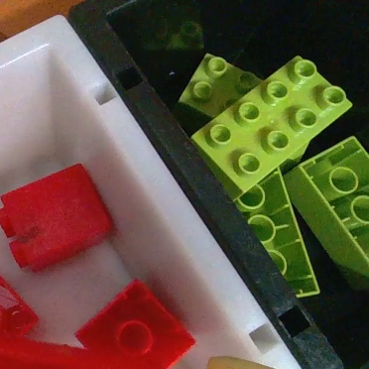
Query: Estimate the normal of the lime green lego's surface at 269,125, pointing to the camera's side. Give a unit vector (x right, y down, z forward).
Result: [0.32, -0.30, -0.90]
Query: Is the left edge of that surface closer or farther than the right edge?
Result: Closer.
